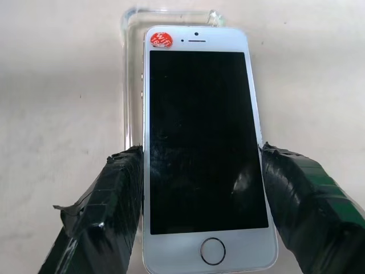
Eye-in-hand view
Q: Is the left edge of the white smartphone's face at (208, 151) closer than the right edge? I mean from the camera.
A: Yes
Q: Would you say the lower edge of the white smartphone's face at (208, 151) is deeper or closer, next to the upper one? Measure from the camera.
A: Closer
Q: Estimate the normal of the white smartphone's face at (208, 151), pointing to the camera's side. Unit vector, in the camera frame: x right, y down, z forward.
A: (0.09, -0.30, -0.95)
